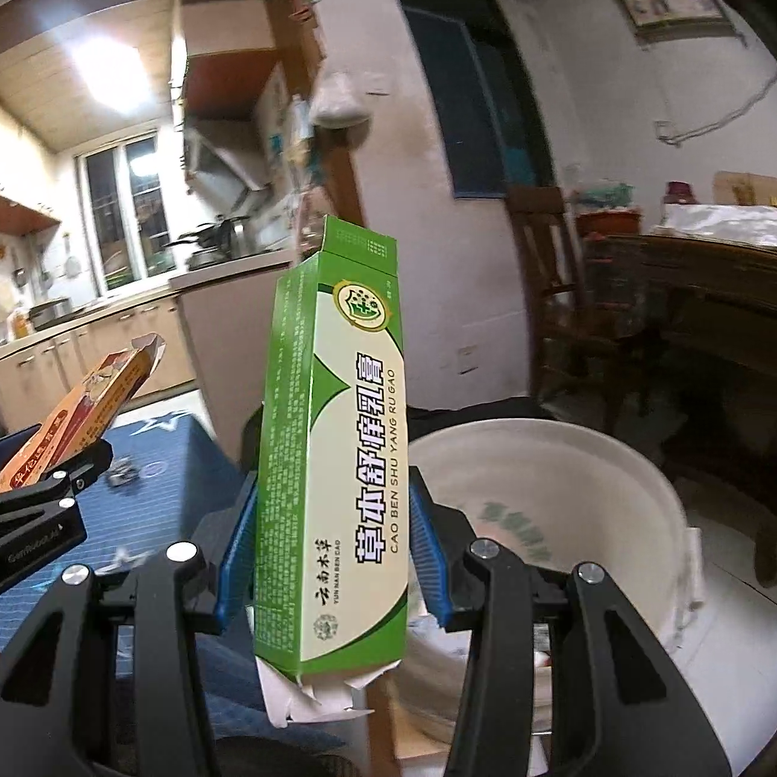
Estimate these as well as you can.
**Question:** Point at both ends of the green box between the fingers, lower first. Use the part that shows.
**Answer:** (328, 681) and (343, 217)

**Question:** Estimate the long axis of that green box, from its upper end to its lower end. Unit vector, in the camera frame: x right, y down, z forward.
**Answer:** x=0.03, y=0.89, z=-0.45

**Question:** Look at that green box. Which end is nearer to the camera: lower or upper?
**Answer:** The lower end.

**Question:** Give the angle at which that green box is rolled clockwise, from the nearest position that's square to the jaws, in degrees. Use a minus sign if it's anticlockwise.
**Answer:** 2

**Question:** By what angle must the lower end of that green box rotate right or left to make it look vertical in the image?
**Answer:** Turn it right by 2 degrees.

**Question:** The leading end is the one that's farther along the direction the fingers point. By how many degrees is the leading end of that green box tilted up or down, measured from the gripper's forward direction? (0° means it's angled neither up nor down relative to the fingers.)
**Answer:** Up by 49 degrees.

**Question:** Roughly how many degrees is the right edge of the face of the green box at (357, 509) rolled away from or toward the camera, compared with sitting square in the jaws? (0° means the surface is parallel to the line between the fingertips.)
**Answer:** Away from the camera by 25 degrees.

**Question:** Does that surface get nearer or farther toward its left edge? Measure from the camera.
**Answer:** Nearer.

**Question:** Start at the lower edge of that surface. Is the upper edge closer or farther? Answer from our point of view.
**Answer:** Farther.

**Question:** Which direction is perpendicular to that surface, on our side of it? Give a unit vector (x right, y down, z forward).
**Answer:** x=0.53, y=-0.41, z=-0.74

